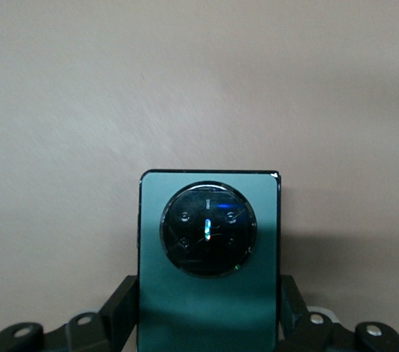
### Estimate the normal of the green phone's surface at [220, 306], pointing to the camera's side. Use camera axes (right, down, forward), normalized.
x=-0.13, y=-0.07, z=-0.99

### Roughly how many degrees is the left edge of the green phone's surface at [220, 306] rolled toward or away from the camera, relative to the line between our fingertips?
2° away

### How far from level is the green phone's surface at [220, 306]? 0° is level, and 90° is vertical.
5°

